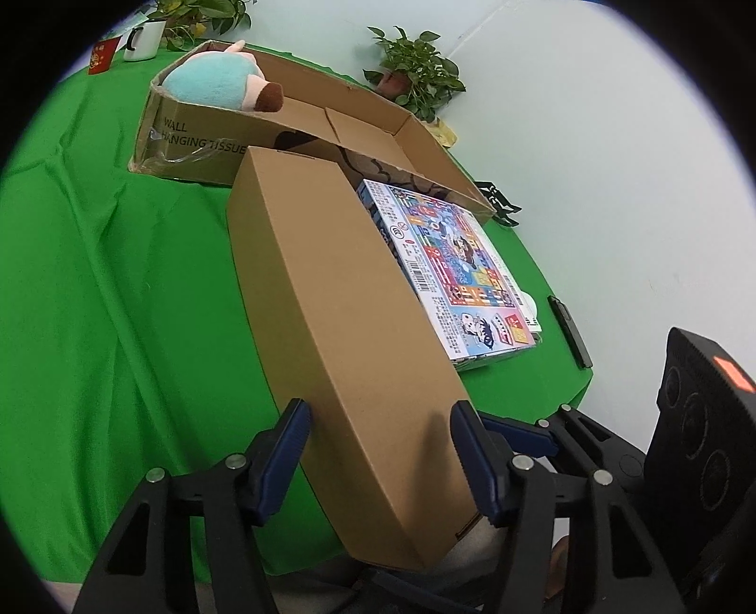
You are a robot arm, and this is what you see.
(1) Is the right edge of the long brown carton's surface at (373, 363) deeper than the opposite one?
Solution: Yes.
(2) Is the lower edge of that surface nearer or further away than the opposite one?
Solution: Nearer.
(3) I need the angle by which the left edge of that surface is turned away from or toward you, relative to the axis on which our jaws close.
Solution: Toward me by 31 deg.
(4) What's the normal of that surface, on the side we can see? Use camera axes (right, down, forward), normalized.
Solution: x=0.51, y=-0.56, z=-0.65
